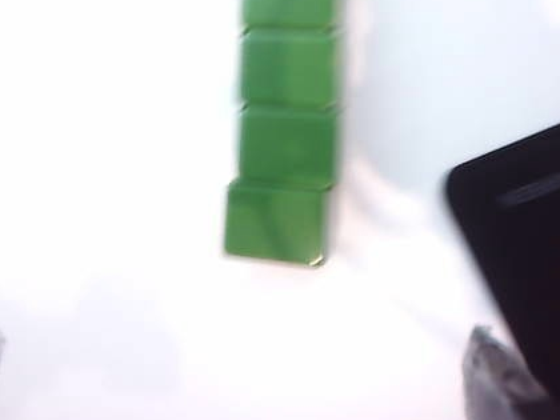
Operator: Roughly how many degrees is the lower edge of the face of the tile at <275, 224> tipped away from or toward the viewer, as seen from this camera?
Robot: Away from the viewer by 9°.
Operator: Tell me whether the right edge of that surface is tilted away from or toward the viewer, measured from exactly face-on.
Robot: Toward the viewer.
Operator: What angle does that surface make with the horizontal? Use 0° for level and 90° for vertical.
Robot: 1°.
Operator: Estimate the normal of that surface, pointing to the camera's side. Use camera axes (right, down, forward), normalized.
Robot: [-0.19, 0.13, -0.97]
